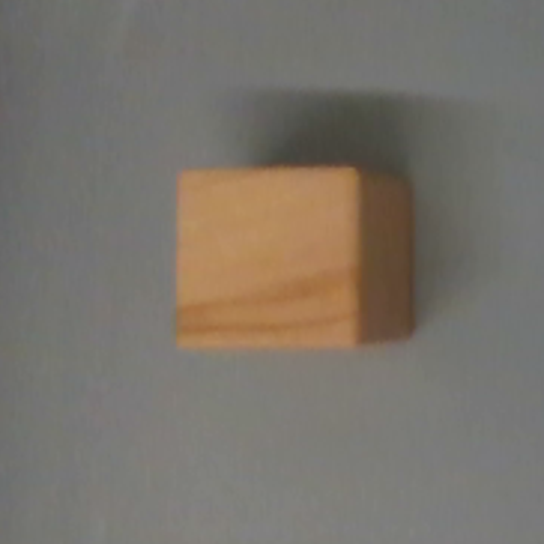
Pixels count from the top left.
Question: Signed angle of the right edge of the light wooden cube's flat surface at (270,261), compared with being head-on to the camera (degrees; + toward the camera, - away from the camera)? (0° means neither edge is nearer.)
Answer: 20

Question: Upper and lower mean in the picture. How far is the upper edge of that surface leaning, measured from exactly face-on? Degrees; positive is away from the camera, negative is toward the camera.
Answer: 2

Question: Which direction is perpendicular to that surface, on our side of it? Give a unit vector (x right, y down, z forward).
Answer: x=-0.34, y=-0.02, z=-0.94

